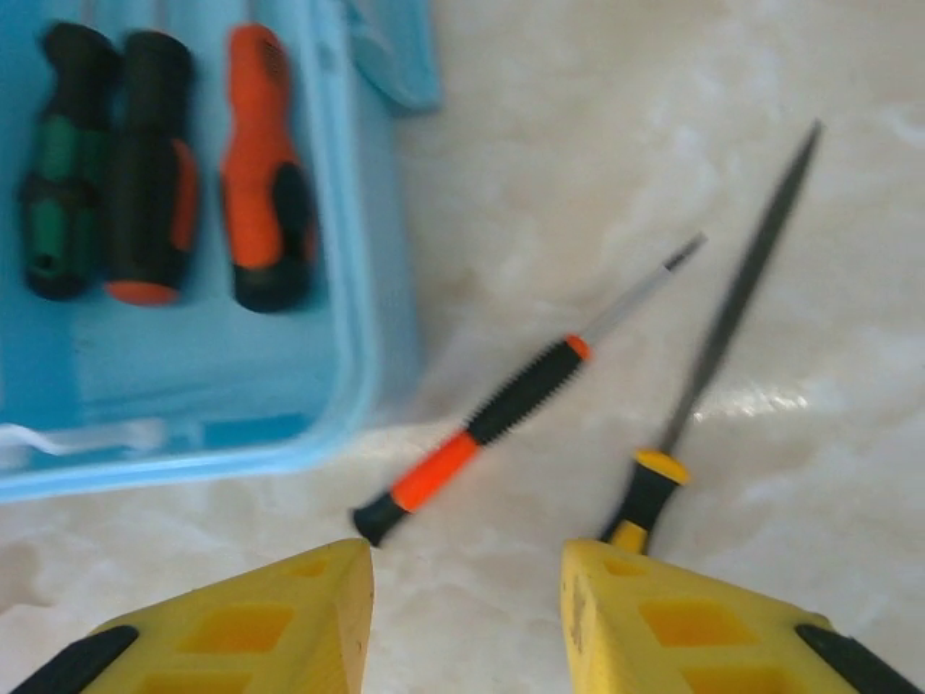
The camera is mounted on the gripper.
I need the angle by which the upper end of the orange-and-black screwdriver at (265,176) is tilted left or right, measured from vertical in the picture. 4 degrees left
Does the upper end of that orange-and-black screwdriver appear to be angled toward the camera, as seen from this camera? no
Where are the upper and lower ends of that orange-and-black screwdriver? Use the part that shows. (254,22) and (275,311)
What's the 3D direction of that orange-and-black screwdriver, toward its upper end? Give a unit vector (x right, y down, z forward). x=-0.14, y=-0.97, z=0.22
